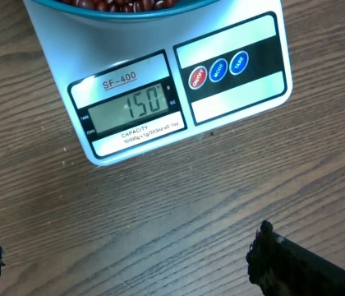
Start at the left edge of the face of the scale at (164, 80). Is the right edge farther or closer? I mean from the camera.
farther
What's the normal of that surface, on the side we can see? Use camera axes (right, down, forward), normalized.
(0.20, 0.29, -0.94)
